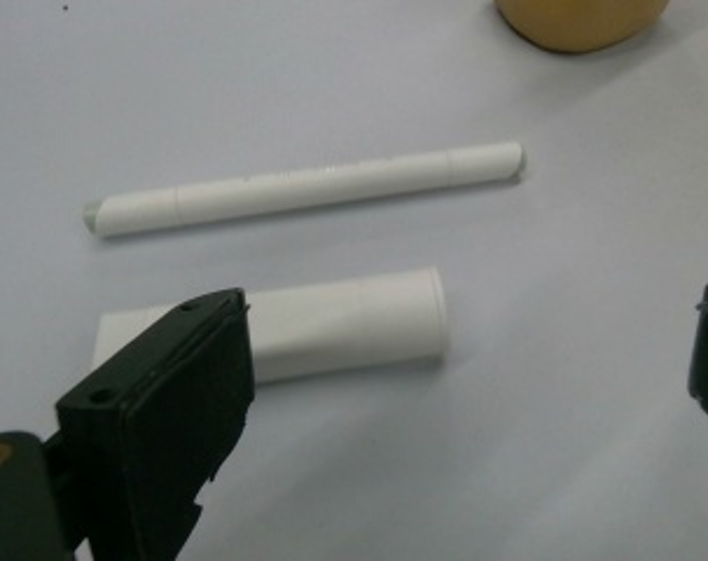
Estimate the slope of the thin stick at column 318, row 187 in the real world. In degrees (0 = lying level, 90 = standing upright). 0°
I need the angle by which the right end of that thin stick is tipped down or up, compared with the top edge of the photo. 8° up
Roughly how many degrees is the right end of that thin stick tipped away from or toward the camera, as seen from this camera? 2° toward
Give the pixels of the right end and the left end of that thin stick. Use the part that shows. column 525, row 158 and column 84, row 221
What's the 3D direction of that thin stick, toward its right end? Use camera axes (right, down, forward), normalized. [0.99, -0.17, 0.01]
